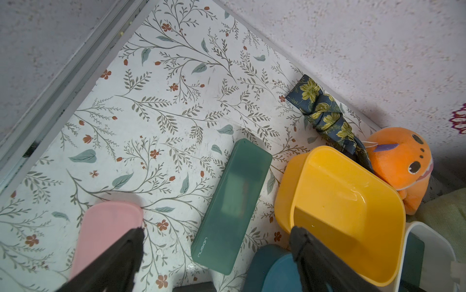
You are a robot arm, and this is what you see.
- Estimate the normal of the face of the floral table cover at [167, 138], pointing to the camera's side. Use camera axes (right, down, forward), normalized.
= [0.33, -0.12, -0.94]
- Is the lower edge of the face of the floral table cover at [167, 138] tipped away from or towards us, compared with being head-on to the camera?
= towards
